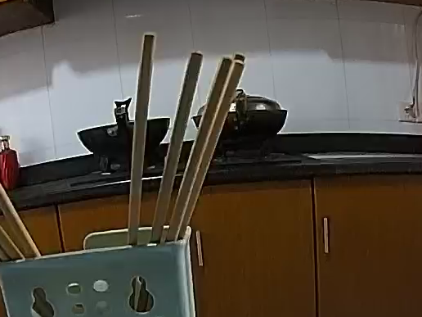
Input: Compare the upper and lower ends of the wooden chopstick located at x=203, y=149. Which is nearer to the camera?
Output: Upper
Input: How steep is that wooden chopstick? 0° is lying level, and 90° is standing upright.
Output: 64°
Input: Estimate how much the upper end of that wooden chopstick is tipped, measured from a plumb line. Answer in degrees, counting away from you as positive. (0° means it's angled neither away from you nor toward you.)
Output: -15
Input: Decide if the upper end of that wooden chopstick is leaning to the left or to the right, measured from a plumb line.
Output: Right
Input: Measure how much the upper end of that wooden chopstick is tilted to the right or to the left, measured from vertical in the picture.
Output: Right by 18°
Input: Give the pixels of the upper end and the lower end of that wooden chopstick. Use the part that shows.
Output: x=234, y=59 and x=174, y=241
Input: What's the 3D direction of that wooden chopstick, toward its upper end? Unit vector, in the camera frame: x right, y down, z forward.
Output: x=0.30, y=-0.92, z=-0.26
